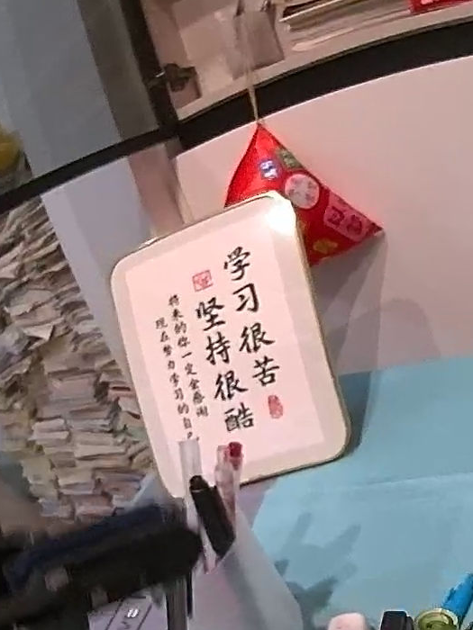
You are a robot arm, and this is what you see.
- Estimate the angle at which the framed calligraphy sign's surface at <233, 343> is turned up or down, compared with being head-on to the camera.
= 0°
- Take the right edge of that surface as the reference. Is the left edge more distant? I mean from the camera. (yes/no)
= Yes
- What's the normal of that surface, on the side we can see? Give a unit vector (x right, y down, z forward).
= x=-0.38, y=-0.05, z=-0.92
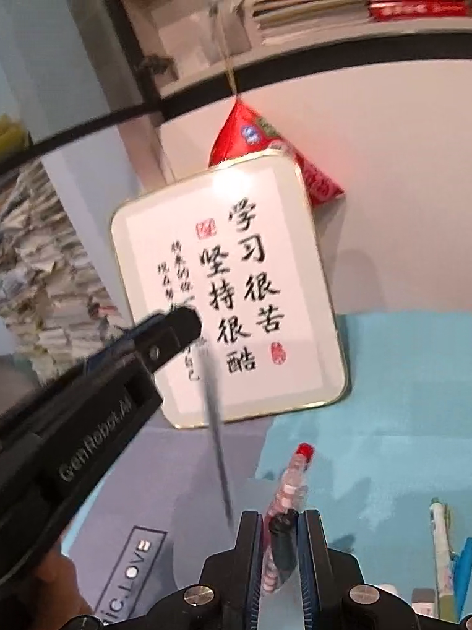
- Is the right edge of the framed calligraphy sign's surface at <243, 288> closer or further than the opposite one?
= Closer
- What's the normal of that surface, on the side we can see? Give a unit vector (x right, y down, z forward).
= x=-0.25, y=0.12, z=-0.96
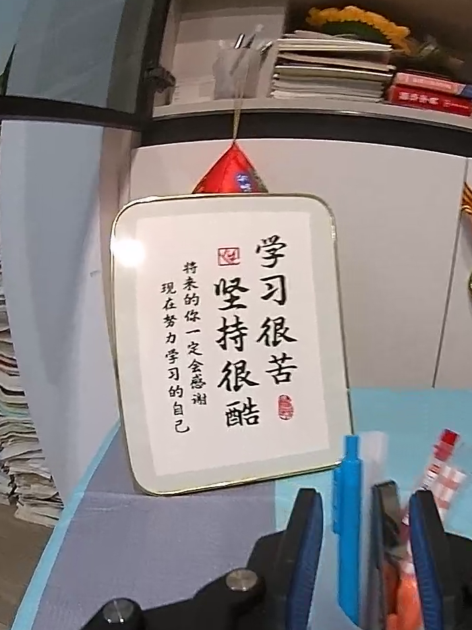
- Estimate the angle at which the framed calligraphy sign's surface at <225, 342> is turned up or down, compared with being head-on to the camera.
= 5° up
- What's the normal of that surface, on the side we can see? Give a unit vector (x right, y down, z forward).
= x=0.10, y=-0.15, z=-0.98
